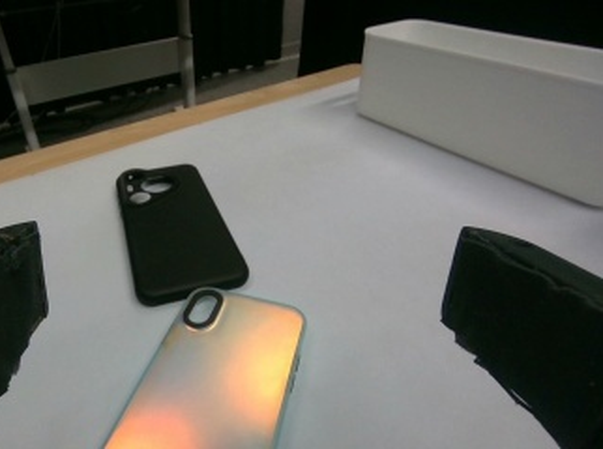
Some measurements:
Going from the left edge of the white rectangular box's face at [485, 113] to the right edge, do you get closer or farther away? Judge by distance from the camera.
Closer

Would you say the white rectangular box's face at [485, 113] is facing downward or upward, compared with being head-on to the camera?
Down

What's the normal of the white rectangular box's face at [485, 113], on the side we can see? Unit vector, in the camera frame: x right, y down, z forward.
(-0.73, 0.39, -0.56)

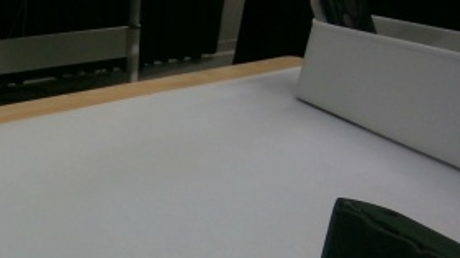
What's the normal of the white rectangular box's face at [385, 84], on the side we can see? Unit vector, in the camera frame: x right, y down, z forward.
(-0.74, 0.22, -0.64)

